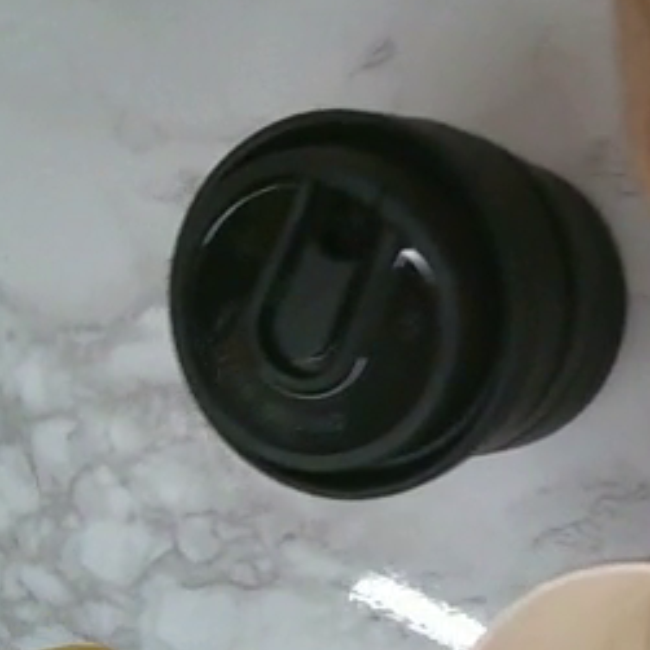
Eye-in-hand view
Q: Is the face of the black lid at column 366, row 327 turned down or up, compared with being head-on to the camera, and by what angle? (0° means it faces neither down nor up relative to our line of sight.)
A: Down by 9 degrees.
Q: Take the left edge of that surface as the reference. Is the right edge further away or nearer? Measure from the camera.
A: Nearer.
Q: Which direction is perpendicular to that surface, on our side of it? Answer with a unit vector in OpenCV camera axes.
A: [-0.48, 0.14, -0.86]
